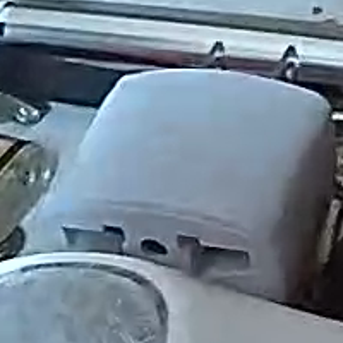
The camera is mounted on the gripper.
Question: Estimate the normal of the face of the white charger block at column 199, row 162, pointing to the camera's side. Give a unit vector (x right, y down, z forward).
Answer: [-0.18, -0.72, -0.67]

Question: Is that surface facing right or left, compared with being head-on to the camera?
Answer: left

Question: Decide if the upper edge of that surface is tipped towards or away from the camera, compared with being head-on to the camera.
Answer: away from the camera

